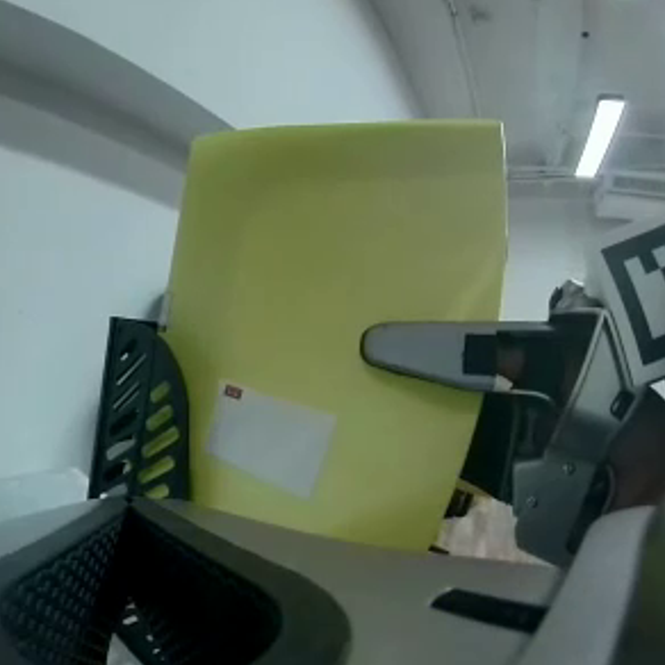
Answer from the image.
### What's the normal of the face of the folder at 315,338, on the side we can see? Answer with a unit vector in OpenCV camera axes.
(-0.20, -0.10, -0.98)

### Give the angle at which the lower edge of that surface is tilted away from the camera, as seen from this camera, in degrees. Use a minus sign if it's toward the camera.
-5

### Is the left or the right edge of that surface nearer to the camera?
the right edge

